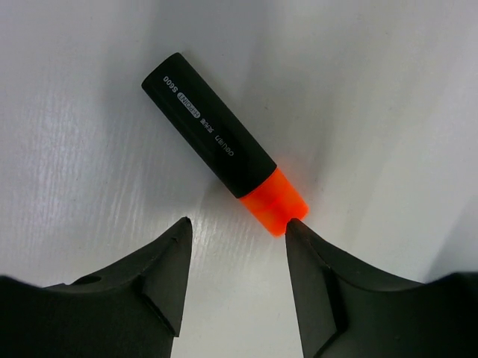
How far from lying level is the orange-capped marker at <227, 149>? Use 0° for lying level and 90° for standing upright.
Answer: 6 degrees.
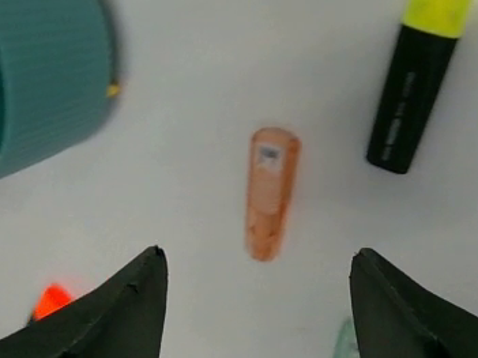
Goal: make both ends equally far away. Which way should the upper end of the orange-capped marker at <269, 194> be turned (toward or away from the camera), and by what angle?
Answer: Turn it 30 degrees away from the camera.
